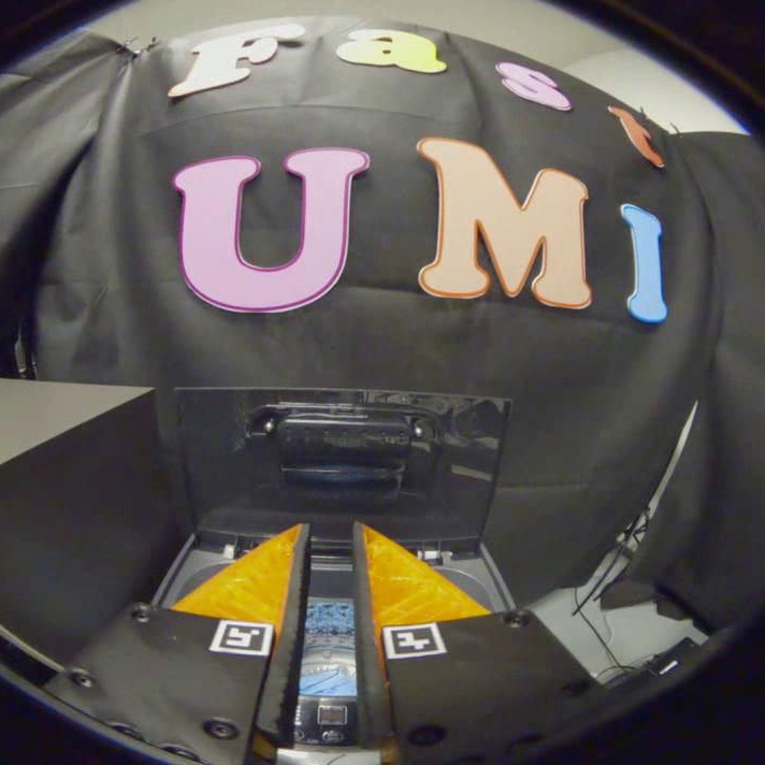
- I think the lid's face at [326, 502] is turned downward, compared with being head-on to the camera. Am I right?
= Yes
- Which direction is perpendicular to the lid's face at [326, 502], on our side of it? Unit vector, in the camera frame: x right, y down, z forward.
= (0.10, 0.22, -0.97)
